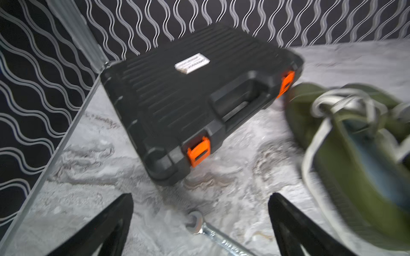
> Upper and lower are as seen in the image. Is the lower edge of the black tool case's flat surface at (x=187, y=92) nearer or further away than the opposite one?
nearer
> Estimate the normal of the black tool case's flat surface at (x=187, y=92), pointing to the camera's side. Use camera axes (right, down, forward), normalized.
(-0.01, -0.56, -0.83)
